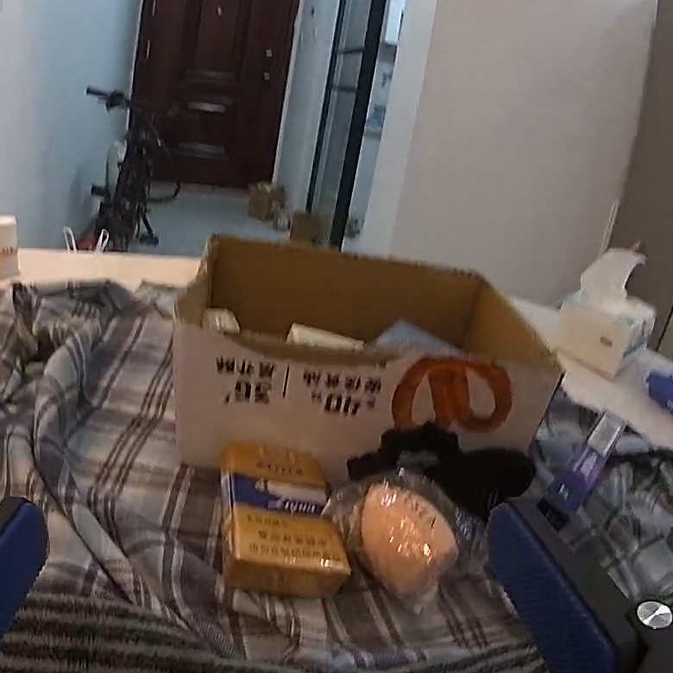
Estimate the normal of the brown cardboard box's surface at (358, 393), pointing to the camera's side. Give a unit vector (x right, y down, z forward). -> x=0.06, y=0.45, z=-0.89
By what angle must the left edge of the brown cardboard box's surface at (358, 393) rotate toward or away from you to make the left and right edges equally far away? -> turn it 6 degrees away from me
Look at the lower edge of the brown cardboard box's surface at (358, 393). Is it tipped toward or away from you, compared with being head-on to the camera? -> away
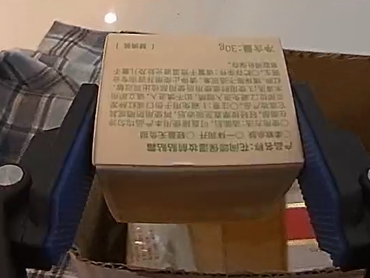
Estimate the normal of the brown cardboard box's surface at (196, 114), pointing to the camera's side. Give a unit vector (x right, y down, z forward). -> x=0.03, y=-0.45, z=-0.89
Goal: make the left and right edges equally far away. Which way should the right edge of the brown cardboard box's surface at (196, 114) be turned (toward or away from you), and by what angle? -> turn it 3 degrees toward me
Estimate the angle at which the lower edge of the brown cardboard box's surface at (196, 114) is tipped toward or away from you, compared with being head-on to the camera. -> 30 degrees toward
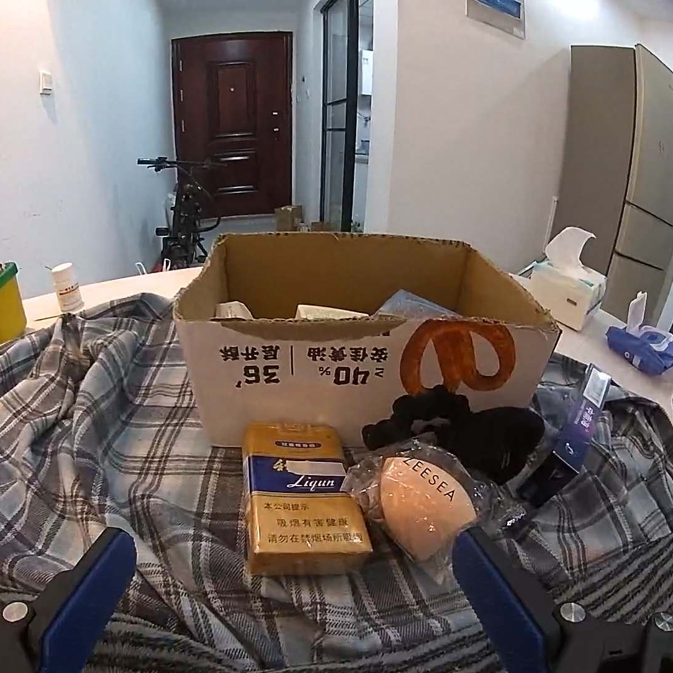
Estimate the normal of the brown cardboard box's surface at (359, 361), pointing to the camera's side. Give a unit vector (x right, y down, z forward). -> x=0.06, y=0.51, z=-0.86
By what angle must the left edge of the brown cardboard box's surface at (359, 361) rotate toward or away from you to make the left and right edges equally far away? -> turn it 8 degrees away from me
